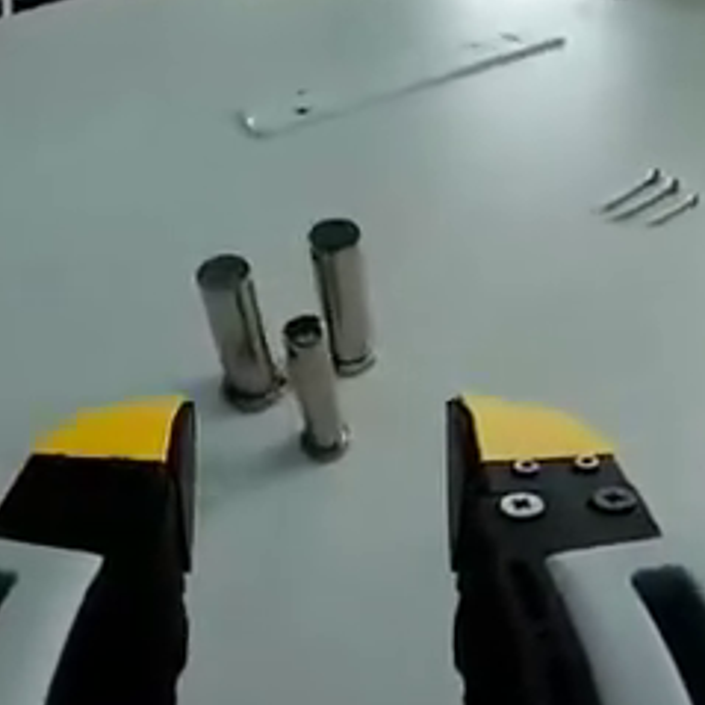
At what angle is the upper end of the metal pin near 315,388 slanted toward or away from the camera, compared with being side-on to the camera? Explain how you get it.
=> Ends: upper 299,316; lower 331,459
Axis, lower to upper (right, down, forward): [-0.11, -0.69, -0.71]
Result: Toward the camera by 49°.
